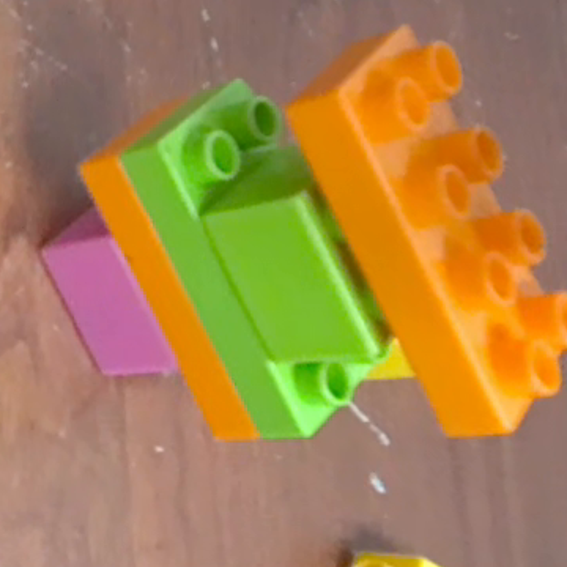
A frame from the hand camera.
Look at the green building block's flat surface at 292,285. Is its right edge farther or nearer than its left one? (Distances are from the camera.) nearer
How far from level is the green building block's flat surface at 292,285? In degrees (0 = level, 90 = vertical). 89 degrees
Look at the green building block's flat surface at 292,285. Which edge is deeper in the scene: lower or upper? the lower edge
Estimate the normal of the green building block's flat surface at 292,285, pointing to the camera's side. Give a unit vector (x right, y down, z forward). [-0.40, 0.48, -0.78]
